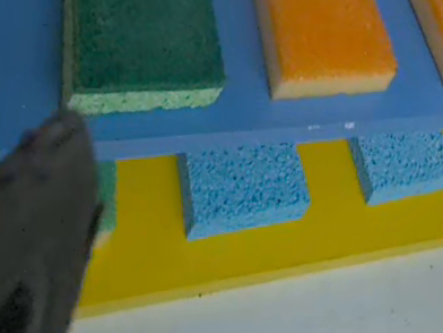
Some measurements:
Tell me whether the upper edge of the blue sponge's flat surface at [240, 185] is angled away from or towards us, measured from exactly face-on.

Away from us

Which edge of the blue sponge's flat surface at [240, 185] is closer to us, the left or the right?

The left edge

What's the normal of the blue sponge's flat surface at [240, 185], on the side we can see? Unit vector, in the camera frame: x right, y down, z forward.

x=0.29, y=-0.51, z=-0.81

